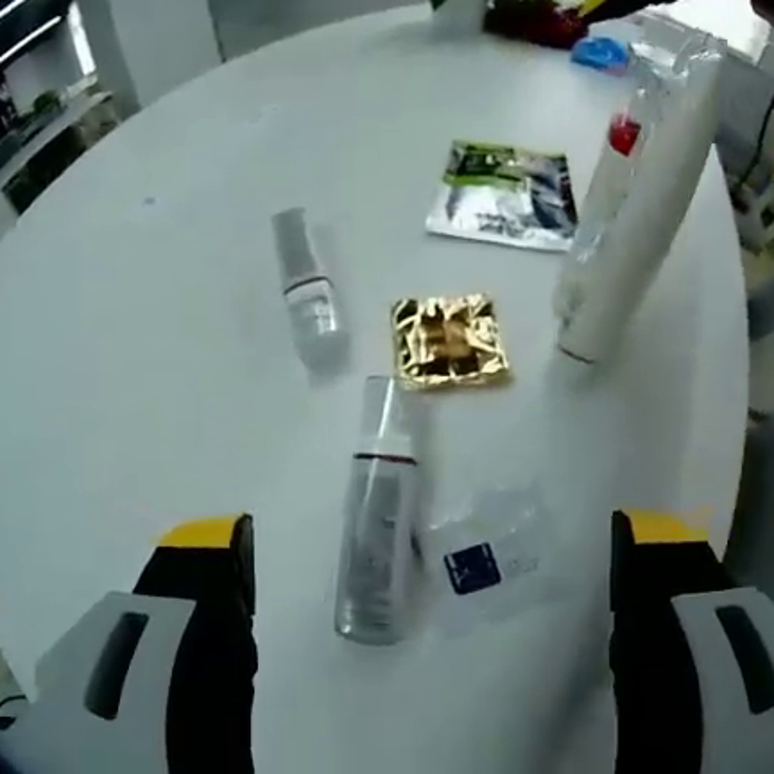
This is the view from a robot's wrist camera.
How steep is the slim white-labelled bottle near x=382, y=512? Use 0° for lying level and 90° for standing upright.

0°

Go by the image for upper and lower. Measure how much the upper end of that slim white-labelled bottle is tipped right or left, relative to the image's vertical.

right by 5°

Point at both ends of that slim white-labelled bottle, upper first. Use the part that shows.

x=395, y=377 and x=371, y=644

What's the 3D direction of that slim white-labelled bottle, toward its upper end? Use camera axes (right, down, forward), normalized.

(0.10, -0.90, 0.43)

